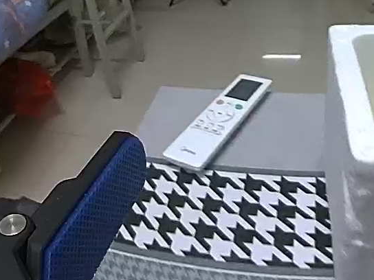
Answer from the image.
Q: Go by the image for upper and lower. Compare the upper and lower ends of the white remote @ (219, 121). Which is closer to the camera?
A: the lower end
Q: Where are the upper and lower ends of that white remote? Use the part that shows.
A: (263, 72) and (176, 169)
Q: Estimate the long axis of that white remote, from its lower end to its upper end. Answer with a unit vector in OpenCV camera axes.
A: [0.54, -0.57, 0.62]
